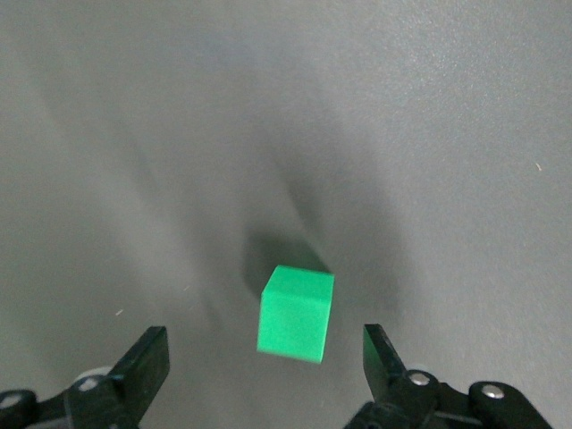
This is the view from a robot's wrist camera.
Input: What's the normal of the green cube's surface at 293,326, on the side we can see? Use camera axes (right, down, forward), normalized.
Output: [-0.20, 0.21, -0.96]
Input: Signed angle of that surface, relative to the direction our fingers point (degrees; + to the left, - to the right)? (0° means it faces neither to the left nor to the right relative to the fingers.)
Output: 11
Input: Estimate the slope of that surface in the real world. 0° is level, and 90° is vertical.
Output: 1 degree
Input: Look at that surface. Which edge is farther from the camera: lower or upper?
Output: Lower
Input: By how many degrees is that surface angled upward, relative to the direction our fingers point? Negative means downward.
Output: -8
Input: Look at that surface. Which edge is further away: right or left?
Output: Left
